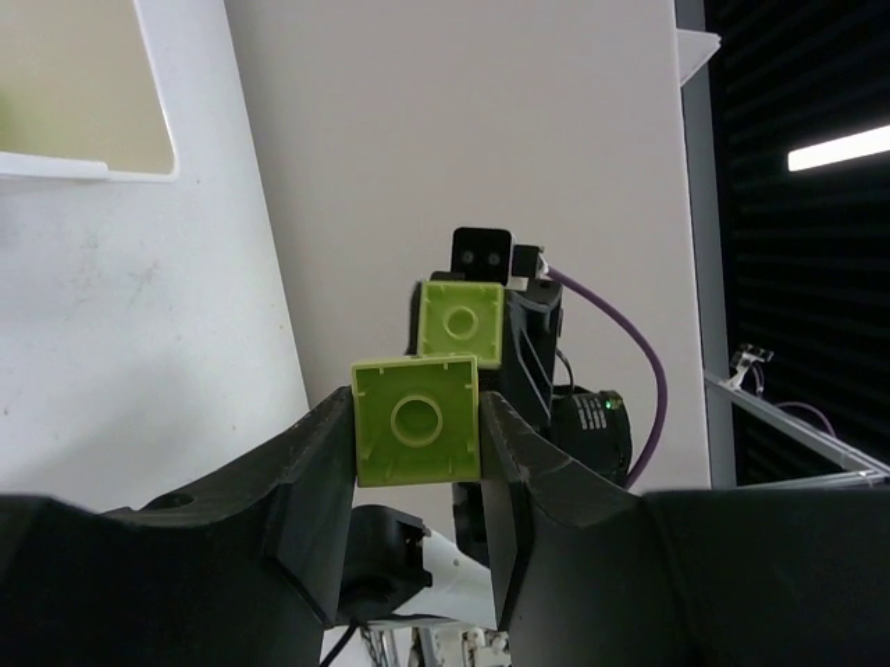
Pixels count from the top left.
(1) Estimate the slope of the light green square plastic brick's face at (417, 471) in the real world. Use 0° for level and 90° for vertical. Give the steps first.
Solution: Normal (right, down, forward): [0.03, -0.05, -1.00]
Up: [0.99, -0.15, -0.05]
Result: 86°
